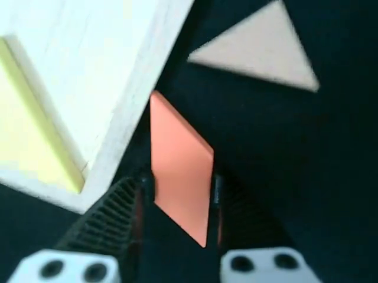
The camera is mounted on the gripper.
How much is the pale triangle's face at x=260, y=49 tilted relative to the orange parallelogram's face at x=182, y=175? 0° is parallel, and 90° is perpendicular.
8°
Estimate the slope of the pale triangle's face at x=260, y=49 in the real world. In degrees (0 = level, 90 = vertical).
1°
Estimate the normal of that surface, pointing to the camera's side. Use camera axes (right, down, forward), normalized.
x=0.01, y=0.41, z=-0.91
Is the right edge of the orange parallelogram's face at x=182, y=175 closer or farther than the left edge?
Closer
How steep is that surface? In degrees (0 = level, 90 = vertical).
8°
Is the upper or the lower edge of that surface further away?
Lower
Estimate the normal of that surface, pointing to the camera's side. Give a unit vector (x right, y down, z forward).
x=-0.12, y=0.46, z=-0.88
